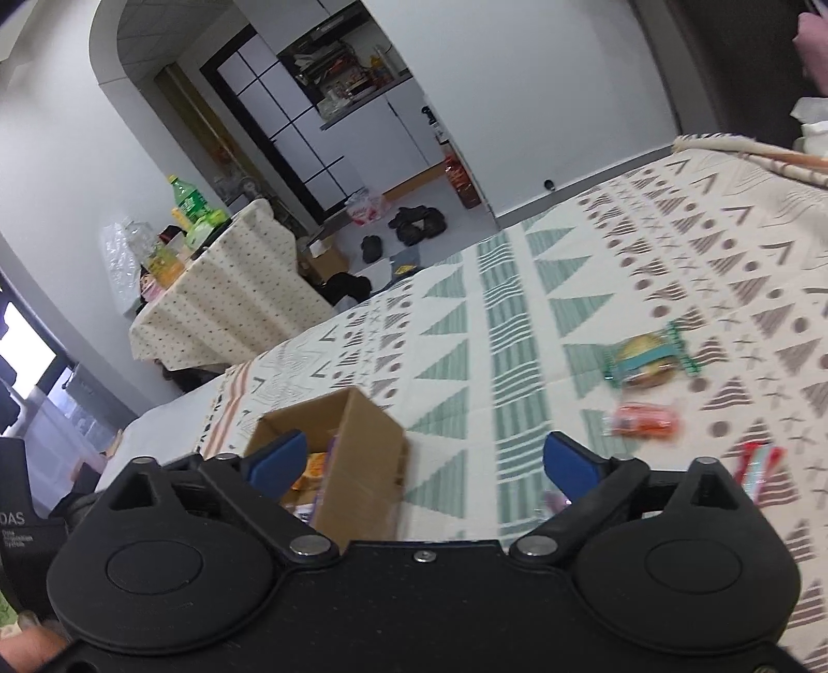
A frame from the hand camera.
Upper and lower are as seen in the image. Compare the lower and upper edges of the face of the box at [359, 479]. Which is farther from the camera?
Upper.
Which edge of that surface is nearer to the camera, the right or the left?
Left.
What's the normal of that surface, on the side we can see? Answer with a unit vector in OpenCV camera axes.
x=0.79, y=-0.38, z=-0.48
